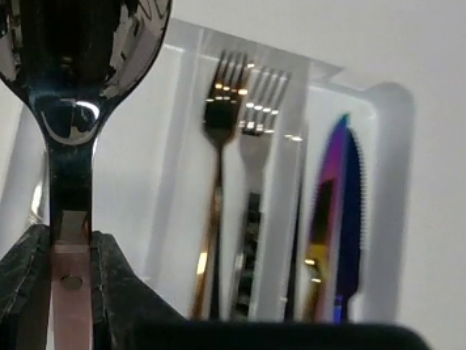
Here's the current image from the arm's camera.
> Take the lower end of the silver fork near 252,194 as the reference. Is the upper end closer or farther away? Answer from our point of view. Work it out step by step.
Ends: upper 264,68; lower 240,320
Axis, lower to upper (right, down, forward): (0.10, -0.95, 0.29)
Result: Farther away
